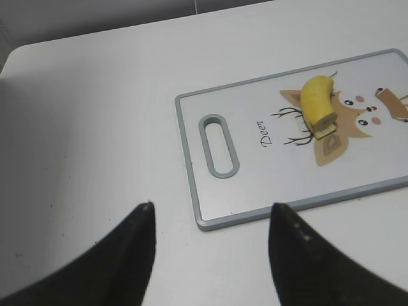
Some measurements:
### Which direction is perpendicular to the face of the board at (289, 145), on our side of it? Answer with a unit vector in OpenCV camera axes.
x=-0.10, y=-0.58, z=-0.81

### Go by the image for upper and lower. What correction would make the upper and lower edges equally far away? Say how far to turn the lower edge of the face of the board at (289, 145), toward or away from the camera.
turn it 37 deg away from the camera

